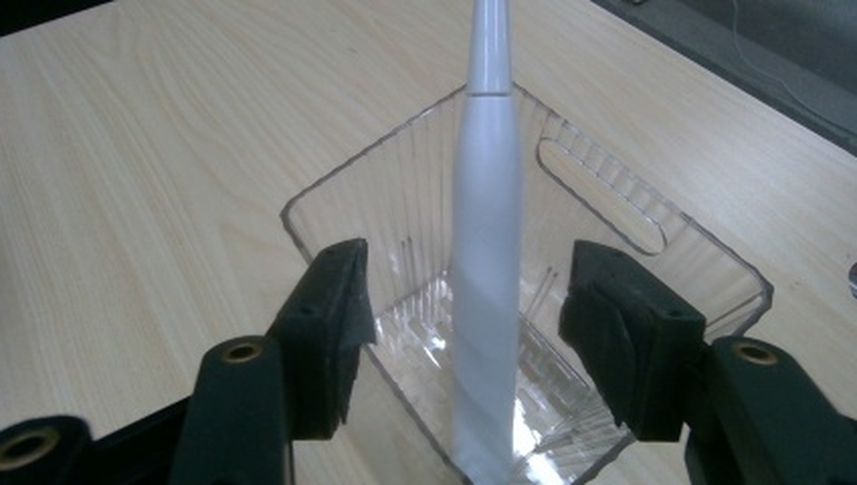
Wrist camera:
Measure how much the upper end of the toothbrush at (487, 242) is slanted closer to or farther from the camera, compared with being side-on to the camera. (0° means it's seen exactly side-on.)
closer to the camera by 12°
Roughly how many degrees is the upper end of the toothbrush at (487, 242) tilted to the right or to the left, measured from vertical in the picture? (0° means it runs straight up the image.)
to the right by 1°
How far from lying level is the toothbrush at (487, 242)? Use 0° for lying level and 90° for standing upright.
41°
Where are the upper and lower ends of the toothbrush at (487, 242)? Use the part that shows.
(490, 0) and (482, 484)
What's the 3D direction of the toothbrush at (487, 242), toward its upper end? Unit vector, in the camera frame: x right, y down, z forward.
[-0.01, -0.99, -0.17]
